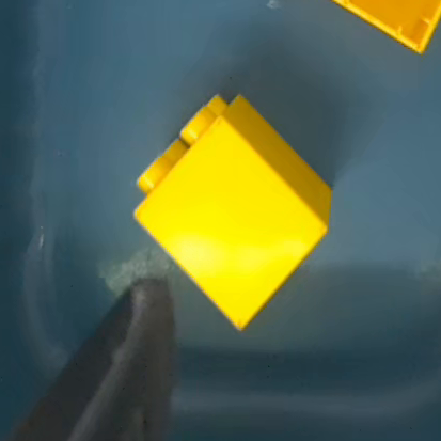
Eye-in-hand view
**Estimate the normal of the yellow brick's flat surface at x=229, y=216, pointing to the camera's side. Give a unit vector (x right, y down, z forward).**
(-0.15, 0.29, -0.94)

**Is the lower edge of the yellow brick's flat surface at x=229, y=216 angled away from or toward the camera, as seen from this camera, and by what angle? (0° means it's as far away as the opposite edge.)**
17 degrees away from the camera.

